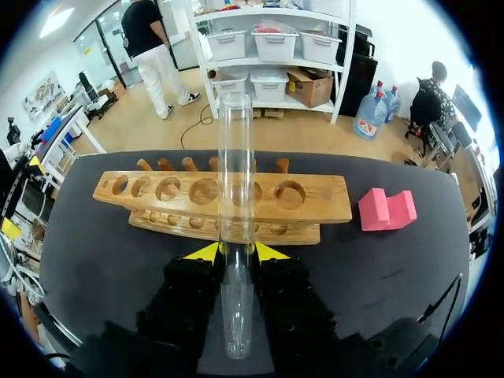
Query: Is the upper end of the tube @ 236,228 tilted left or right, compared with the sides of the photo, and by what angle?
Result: left by 1°
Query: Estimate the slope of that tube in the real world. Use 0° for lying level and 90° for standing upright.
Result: 22°
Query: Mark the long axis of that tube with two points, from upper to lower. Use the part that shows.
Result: 234,93 and 241,358
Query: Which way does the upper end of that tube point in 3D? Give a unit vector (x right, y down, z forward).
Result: (-0.03, -0.99, 0.14)
